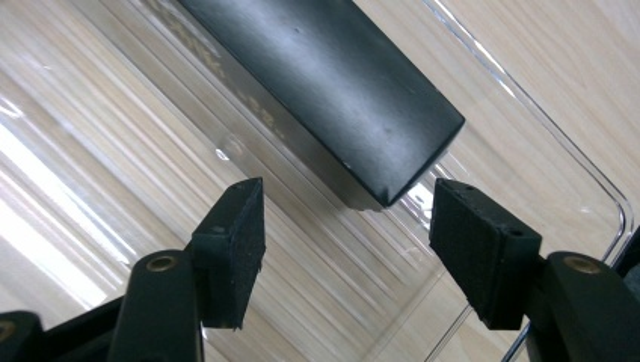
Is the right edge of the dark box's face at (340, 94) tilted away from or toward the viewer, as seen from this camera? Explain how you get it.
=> Normal (right, down, forward): x=0.15, y=-0.07, z=-0.99
Result: Away.
